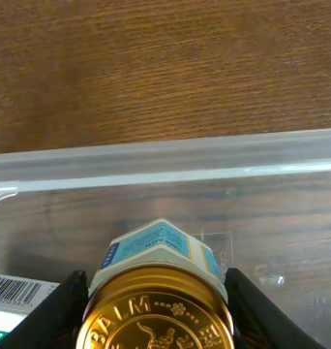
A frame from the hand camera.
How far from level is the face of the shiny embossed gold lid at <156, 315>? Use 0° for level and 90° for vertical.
6°
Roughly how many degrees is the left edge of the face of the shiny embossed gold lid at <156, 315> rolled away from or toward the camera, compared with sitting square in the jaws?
away from the camera by 2°
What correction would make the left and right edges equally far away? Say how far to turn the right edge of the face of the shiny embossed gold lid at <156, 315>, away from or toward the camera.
turn it away from the camera by 3°
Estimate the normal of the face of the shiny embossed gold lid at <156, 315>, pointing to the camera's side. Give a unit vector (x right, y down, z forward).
[-0.02, 0.00, -1.00]
